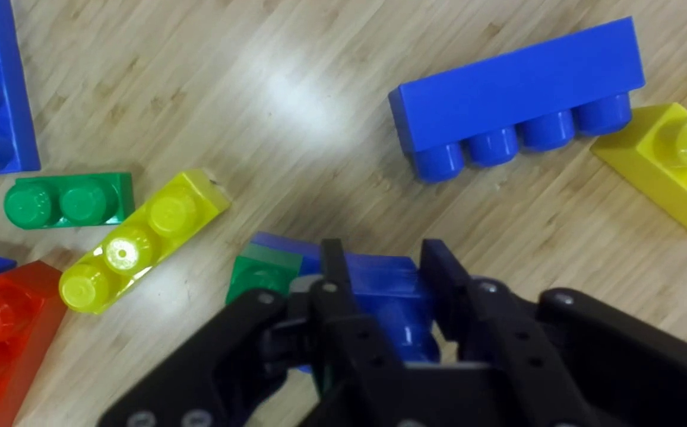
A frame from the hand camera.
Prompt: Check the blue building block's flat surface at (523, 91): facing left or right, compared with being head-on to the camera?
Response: right

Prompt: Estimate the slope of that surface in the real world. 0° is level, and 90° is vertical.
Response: 2°

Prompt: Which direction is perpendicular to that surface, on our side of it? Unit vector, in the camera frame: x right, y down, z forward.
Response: (0.09, 0.12, -0.99)

